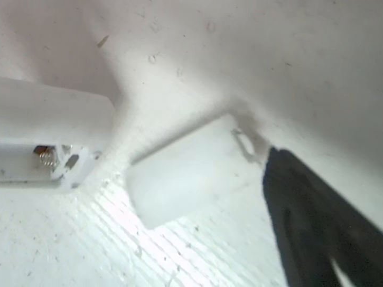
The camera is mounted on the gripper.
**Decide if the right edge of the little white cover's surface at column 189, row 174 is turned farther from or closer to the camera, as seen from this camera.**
Closer

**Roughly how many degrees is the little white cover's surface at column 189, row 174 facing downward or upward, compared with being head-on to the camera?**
Down by 15°

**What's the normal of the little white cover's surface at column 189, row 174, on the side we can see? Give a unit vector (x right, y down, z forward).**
x=-0.23, y=0.20, z=-0.95

